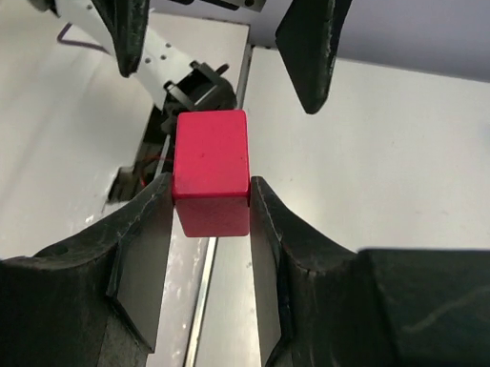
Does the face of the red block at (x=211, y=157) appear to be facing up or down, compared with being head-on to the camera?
Up.
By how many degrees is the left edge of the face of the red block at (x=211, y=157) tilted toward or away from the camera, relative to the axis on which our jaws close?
Away by 2°.
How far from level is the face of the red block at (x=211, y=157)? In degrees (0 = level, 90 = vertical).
5°.
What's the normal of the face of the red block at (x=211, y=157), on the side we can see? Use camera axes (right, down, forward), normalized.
[0.00, -0.49, -0.87]
